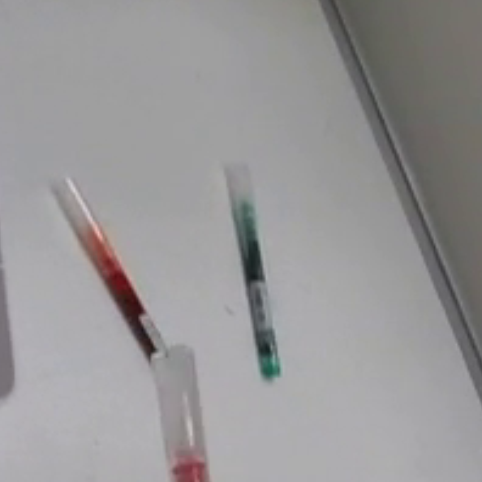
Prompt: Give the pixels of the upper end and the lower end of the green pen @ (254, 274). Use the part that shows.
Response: (235, 165) and (272, 380)

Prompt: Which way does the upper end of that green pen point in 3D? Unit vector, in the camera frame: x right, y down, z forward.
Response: [-0.16, -0.88, 0.45]

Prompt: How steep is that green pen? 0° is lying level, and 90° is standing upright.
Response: 1 deg.

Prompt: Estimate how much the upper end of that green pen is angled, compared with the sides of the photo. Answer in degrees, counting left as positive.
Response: 10

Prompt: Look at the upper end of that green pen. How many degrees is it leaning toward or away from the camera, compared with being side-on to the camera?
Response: Away by 25 deg.

